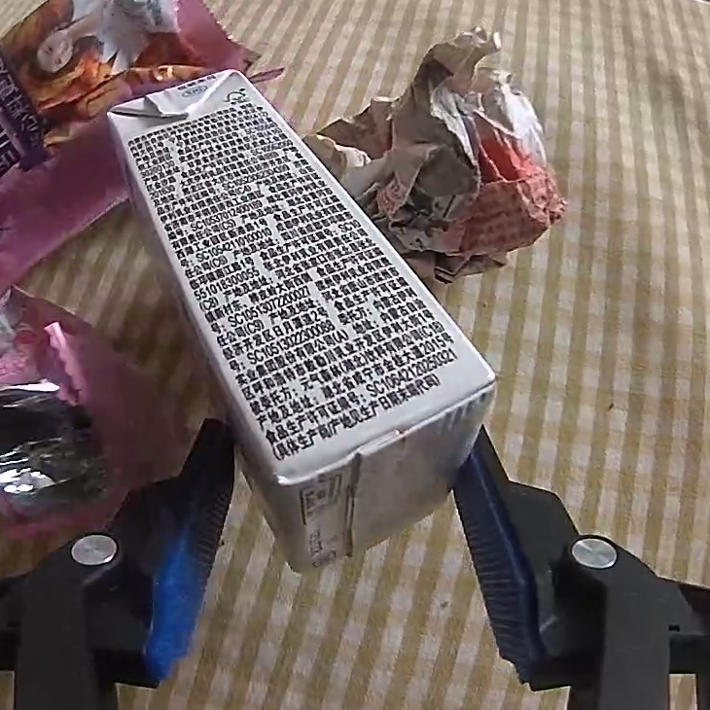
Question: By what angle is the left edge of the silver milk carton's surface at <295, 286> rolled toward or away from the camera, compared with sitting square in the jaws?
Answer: away by 1 deg

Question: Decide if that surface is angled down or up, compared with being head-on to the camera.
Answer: up

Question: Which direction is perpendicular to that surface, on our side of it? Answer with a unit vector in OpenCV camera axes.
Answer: [0.01, -0.53, -0.85]

